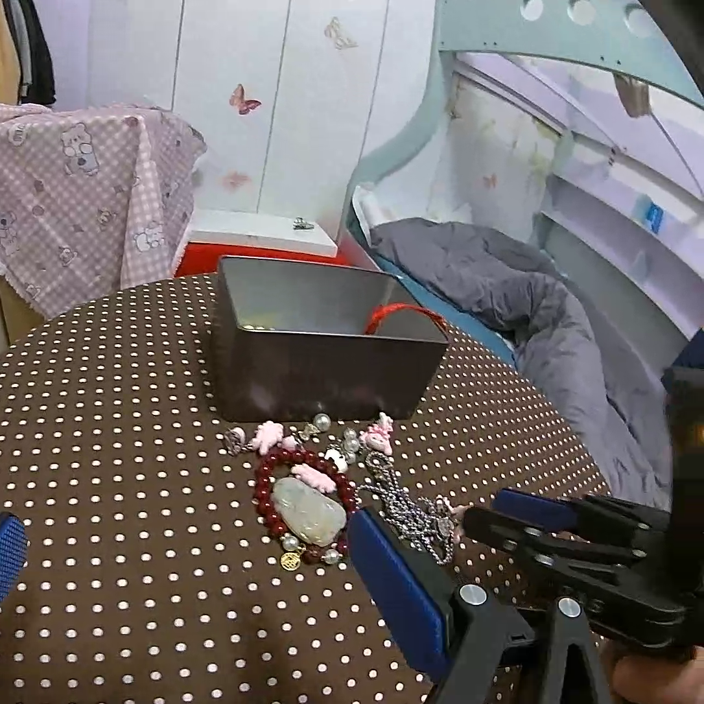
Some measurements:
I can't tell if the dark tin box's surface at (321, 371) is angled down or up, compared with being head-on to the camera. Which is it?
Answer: down
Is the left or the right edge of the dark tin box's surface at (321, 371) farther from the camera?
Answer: right
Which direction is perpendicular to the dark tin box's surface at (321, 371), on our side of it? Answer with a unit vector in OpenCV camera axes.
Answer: (0.36, 0.60, -0.72)
